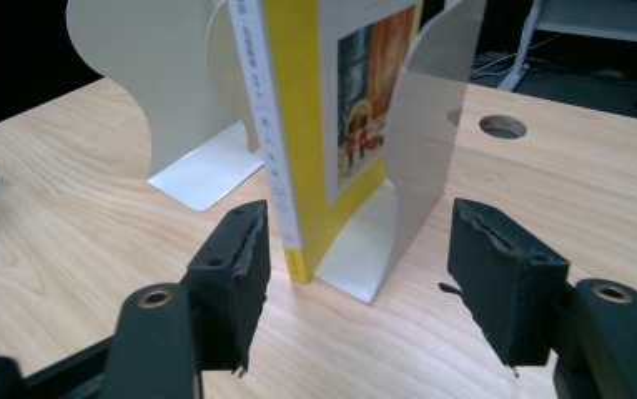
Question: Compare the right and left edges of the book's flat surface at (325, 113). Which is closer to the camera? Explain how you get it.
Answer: Normal (right, down, forward): x=0.82, y=0.37, z=-0.44
Result: the left edge

